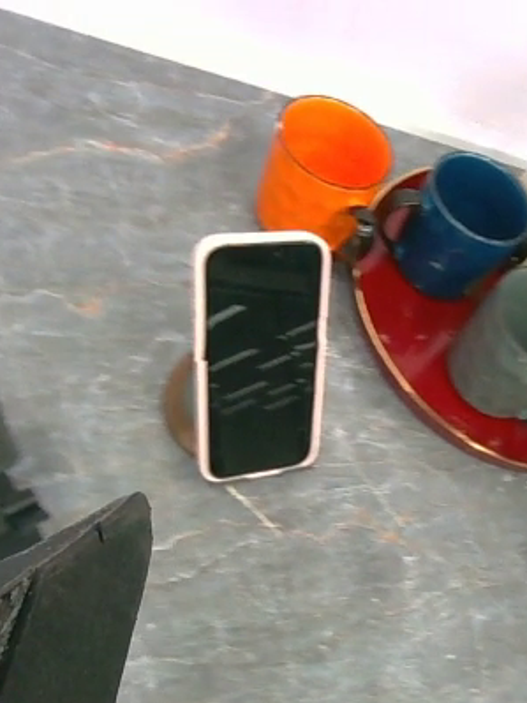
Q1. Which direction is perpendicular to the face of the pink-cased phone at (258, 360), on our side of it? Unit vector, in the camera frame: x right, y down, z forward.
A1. x=0.32, y=0.39, z=-0.86

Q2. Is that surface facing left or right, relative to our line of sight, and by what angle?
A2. Right by 20°

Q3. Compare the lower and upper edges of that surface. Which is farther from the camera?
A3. The lower edge

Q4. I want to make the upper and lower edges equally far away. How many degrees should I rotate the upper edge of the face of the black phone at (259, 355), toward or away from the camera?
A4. Turn it away from the camera by 25°

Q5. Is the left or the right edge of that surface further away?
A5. The right edge

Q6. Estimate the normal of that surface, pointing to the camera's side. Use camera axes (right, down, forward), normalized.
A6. x=0.32, y=0.39, z=-0.86

